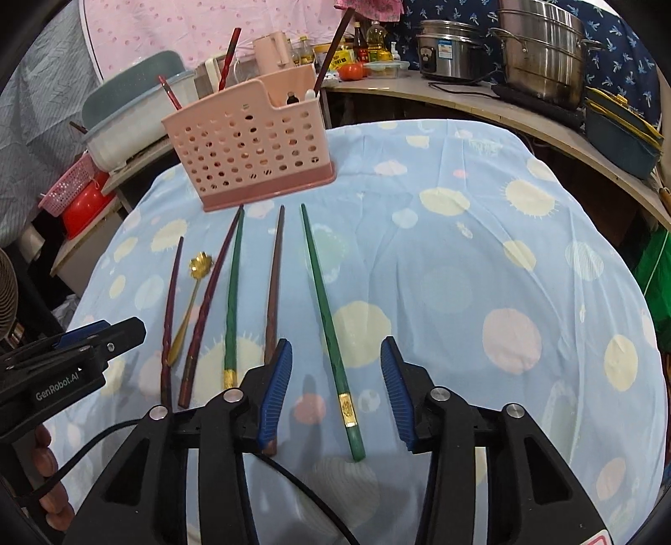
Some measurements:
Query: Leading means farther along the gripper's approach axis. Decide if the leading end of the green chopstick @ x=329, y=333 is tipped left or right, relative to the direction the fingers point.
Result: left
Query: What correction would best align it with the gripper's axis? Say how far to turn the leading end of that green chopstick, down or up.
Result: turn it 34° down
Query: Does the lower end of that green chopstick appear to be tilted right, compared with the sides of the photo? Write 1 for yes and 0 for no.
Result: 1
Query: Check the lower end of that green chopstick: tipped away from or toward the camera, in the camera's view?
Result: toward
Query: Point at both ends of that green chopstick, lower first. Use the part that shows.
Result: x=360, y=460 and x=302, y=204
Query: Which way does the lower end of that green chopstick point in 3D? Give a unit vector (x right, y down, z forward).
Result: (0.20, 0.71, -0.67)
